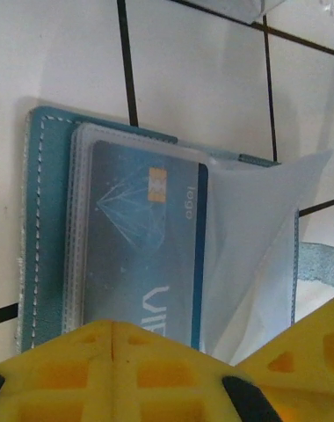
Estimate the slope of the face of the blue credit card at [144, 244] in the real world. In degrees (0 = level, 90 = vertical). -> 1°
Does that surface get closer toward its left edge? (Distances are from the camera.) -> yes
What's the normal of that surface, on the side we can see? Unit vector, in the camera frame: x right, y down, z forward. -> (0.73, 0.00, -0.68)
